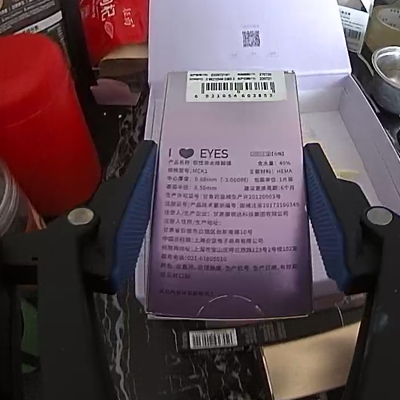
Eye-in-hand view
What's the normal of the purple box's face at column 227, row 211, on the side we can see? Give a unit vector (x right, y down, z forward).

(-0.06, -0.23, -0.97)

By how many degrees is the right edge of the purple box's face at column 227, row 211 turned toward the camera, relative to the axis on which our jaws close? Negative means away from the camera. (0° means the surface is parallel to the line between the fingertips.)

1

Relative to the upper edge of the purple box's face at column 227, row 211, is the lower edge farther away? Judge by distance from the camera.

Nope

